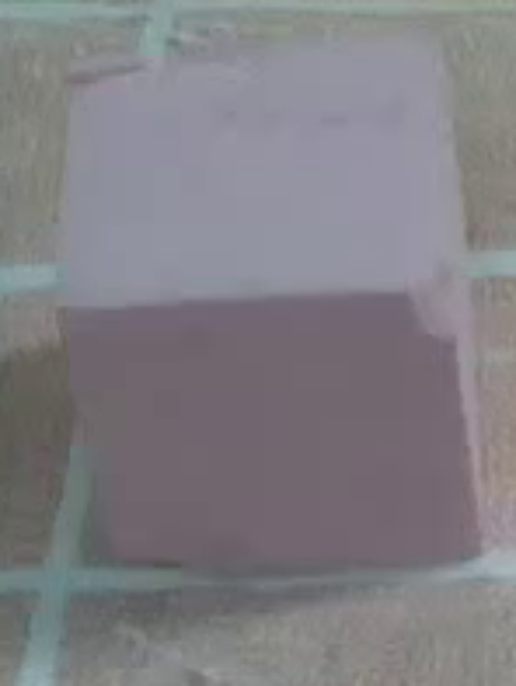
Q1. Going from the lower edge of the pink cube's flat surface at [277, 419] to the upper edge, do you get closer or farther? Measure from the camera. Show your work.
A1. Normal (right, down, forward): (-0.08, 0.69, -0.72)
Result: closer

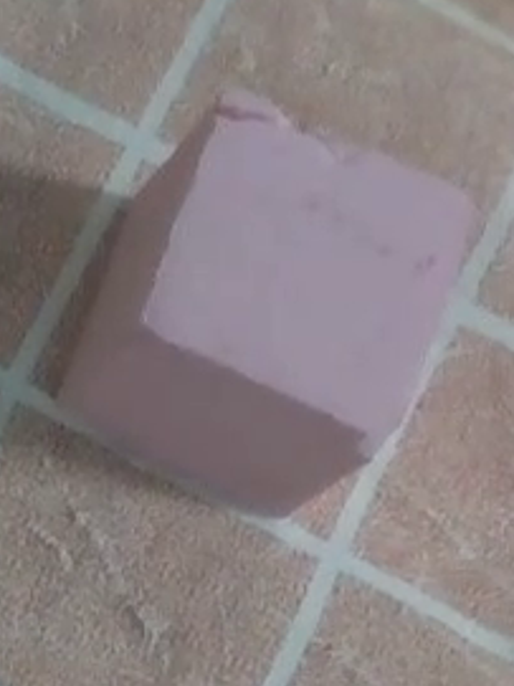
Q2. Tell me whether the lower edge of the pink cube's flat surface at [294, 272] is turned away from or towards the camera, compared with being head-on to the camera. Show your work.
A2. Normal (right, down, forward): (0.37, -0.35, -0.86)
Result: towards

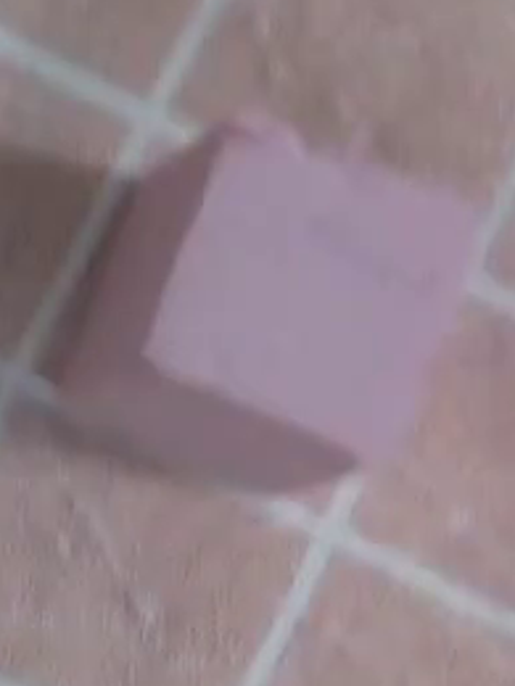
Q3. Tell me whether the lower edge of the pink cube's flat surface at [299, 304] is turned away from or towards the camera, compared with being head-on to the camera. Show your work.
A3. Normal (right, down, forward): (0.36, -0.20, -0.91)
Result: towards

